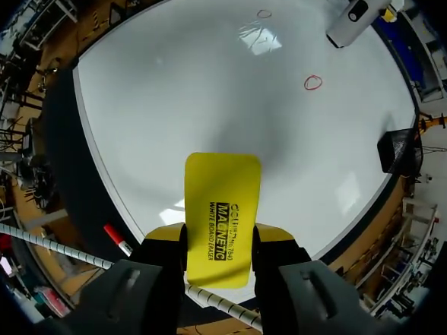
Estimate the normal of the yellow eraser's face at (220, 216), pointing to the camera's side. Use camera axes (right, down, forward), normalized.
[-0.01, 0.05, -1.00]
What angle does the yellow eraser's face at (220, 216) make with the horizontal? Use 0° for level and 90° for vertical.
3°
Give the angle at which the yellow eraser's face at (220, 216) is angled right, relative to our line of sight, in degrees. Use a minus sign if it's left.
-2
